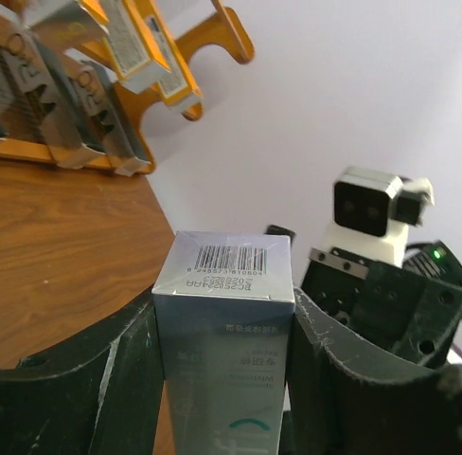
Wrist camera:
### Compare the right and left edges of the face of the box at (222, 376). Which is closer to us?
Right.

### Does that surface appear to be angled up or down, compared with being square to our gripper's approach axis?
Up.

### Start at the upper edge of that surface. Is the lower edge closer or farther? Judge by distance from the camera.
Farther.

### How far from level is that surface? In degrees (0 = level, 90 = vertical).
82 deg.

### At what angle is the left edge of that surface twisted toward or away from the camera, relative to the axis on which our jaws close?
6 deg away.

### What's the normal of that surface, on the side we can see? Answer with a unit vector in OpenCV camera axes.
x=-0.13, y=0.51, z=-0.85

